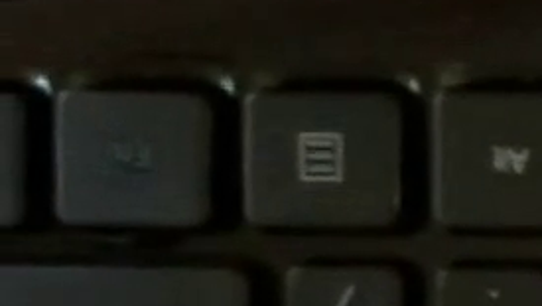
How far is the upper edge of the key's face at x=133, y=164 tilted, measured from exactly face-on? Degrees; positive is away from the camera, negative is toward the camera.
3
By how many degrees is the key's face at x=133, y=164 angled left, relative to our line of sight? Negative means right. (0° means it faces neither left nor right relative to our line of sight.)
41
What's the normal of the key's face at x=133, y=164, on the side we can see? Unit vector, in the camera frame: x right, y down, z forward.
[-0.61, -0.04, -0.79]
